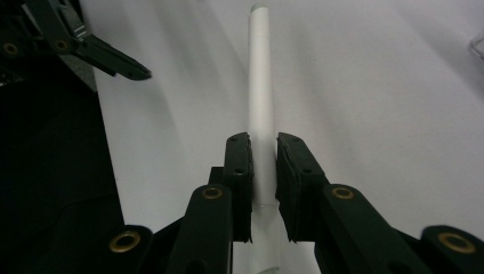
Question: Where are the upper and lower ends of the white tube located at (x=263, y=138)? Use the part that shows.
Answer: (x=258, y=3) and (x=267, y=273)

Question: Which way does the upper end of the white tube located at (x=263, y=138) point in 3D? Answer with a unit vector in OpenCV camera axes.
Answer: x=0.00, y=-0.94, z=0.35

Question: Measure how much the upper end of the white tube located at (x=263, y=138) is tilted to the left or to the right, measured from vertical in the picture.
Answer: Left by 2 degrees.

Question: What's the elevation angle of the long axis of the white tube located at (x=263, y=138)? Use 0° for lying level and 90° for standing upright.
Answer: 3 degrees.

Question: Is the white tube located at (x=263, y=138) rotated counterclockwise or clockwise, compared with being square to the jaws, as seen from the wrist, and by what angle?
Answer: 0 degrees.

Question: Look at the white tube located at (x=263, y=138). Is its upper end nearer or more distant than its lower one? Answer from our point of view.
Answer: More distant.

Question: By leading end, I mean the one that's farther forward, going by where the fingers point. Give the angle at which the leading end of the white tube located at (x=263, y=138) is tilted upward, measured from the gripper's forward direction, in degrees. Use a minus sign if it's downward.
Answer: 51

